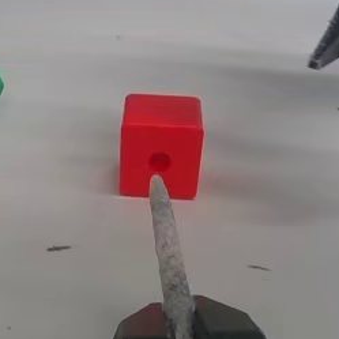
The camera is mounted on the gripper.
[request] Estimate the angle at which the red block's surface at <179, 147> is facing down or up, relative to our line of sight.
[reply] Down by 23°
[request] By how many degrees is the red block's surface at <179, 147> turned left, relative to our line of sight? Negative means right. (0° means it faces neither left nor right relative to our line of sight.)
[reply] -2
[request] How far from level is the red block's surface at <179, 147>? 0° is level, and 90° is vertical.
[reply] 89°
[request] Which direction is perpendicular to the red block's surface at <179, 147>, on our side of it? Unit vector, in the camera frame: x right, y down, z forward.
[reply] [0.01, 0.43, -0.90]
